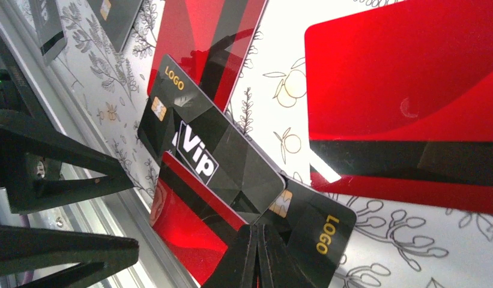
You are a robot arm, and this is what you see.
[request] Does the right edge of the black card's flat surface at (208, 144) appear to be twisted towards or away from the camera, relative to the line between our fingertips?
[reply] Towards.
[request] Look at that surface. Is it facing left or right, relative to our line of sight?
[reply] Left.
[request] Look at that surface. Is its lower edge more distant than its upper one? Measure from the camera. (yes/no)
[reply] Yes.
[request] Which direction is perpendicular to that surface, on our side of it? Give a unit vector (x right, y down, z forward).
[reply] (-0.62, 0.13, -0.78)
